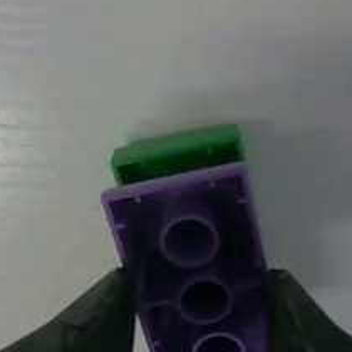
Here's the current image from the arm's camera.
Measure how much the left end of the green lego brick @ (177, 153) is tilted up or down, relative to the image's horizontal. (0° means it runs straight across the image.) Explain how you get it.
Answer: Ends: left (111, 167); right (241, 140)
Result: 12 deg down
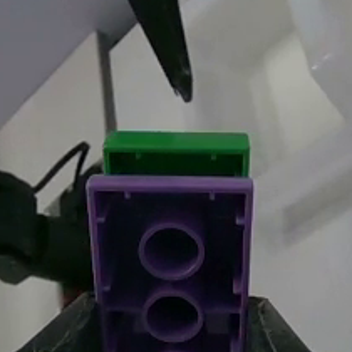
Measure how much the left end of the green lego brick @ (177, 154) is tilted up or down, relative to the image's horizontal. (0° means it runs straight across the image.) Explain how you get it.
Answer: Ends: left (104, 154); right (249, 154)
Result: 0 deg
